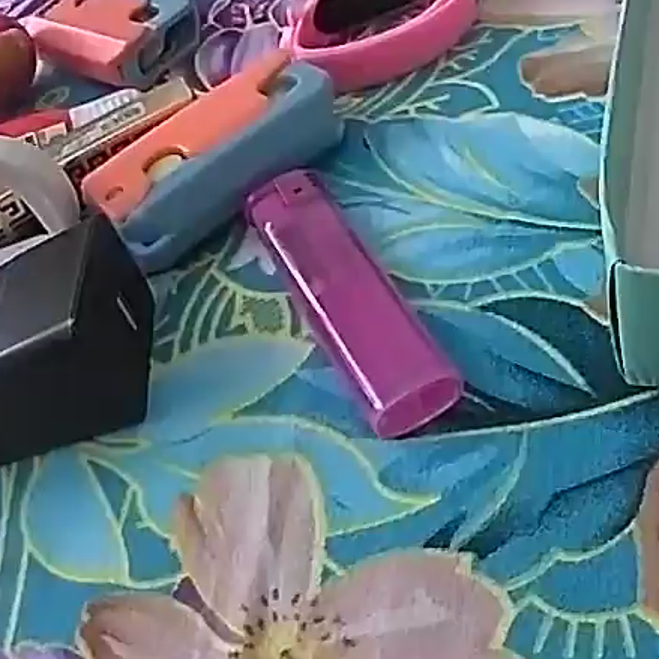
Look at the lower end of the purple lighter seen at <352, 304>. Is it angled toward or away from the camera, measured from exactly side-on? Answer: Toward
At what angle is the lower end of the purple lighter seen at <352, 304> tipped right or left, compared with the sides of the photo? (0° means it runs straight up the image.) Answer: Right by 33°
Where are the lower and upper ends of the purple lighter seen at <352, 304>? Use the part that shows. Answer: <435, 428> and <272, 178>
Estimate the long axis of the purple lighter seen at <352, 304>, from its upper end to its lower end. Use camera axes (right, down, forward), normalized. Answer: [0.38, 0.61, -0.69]
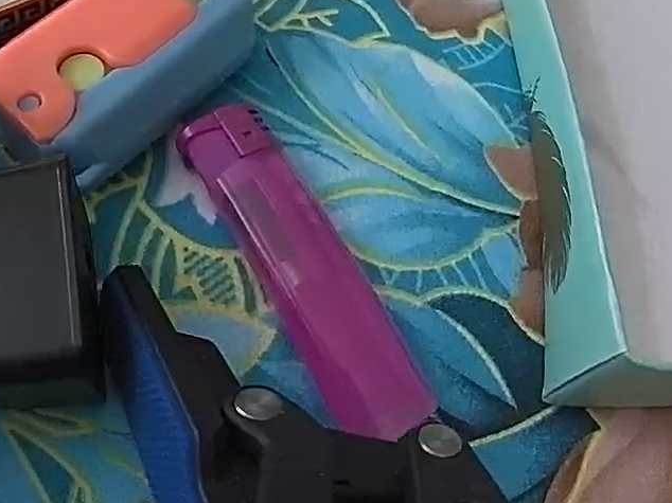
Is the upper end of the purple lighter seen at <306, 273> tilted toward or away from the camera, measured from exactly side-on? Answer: Away
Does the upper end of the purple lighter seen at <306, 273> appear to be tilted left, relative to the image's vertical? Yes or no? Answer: Yes
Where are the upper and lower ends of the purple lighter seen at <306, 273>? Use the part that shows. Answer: <201, 112> and <397, 439>
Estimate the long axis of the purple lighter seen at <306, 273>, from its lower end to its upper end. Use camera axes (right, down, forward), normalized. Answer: [-0.56, -0.82, 0.16]
